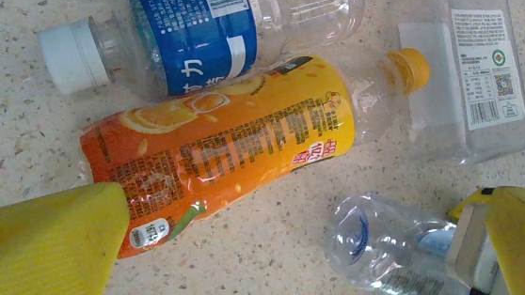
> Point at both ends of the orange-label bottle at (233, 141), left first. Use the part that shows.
(99, 202) and (347, 89)
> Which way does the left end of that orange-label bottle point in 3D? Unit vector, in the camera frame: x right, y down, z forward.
x=-0.85, y=0.40, z=-0.33
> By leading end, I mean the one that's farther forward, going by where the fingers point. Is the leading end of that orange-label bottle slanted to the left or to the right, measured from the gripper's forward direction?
right
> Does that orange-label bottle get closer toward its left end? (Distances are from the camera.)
yep
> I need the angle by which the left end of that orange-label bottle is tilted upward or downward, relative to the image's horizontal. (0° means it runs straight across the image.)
down by 24°
